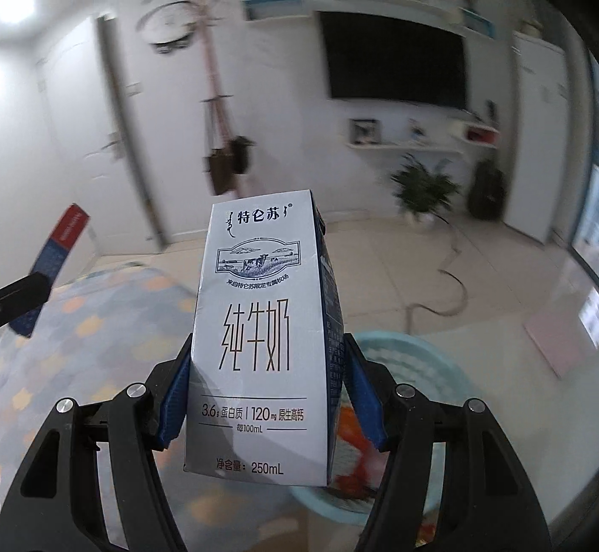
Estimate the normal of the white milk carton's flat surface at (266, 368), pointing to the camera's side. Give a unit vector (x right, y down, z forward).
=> x=-0.11, y=-0.48, z=-0.87
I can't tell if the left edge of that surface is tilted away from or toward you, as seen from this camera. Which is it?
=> away from me
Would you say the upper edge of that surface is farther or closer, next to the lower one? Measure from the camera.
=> farther
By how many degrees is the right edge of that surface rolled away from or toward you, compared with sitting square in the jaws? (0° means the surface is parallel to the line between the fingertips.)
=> 11 degrees toward me
